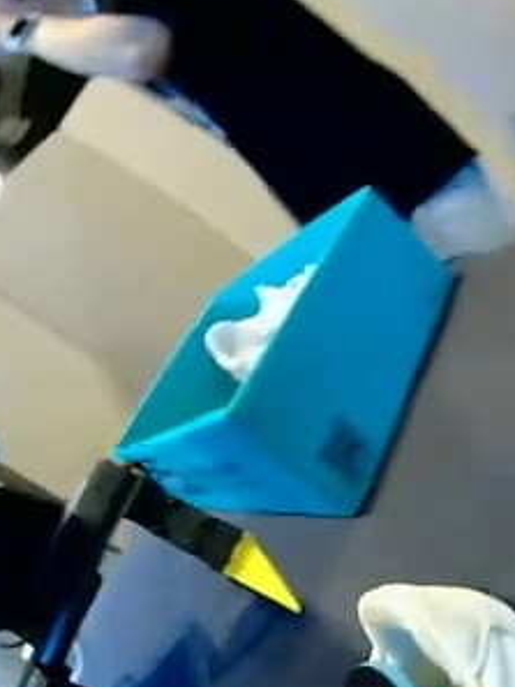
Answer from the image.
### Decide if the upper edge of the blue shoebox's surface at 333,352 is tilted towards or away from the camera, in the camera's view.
Away

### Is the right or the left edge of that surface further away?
Right

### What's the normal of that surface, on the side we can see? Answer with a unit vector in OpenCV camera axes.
[0.50, -0.26, -0.83]

